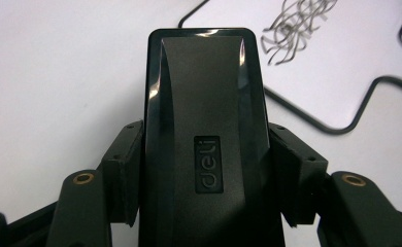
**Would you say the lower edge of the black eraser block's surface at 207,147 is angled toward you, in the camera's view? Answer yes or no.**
yes

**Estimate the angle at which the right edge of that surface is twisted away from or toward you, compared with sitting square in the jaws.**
toward by 1 degree

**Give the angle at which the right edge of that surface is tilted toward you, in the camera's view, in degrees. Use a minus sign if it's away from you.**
-5

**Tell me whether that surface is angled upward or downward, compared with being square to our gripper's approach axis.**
up

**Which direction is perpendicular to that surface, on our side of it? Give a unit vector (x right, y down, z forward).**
[0.06, -0.30, -0.95]

